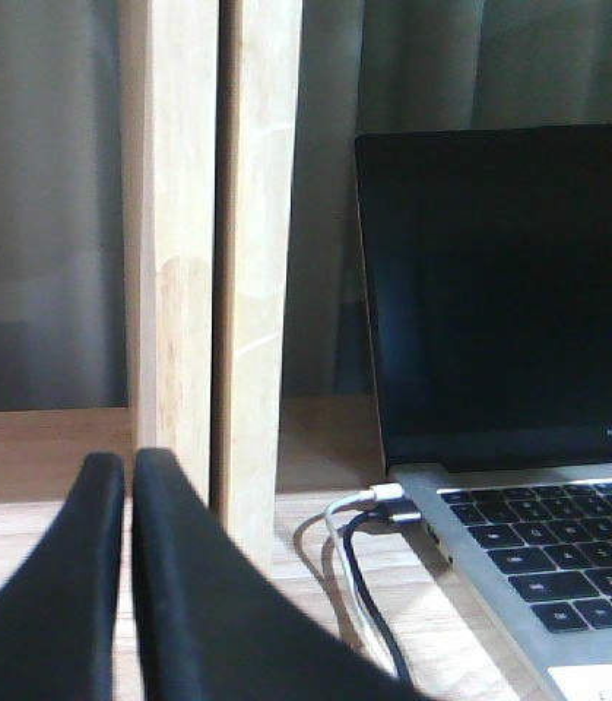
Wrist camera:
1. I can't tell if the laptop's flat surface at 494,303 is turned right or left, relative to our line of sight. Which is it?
right
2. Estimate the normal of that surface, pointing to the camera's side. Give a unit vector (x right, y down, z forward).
[0.27, -0.06, -0.96]
